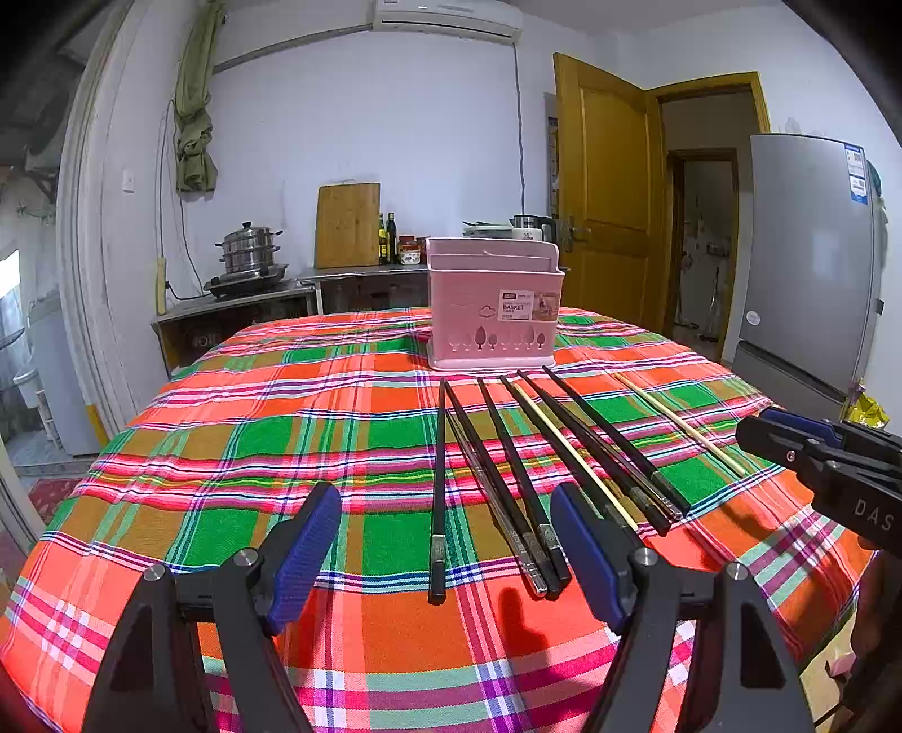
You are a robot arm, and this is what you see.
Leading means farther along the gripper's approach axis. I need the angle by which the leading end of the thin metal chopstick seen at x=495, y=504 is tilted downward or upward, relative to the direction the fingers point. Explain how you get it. Ends: upper x=446, y=410; lower x=543, y=596
Axis, lower to upper (right, down, forward): x=-0.24, y=-0.33, z=0.91
Fingers: x=-0.02, y=-0.19, z=0.98
Result: upward by 9°
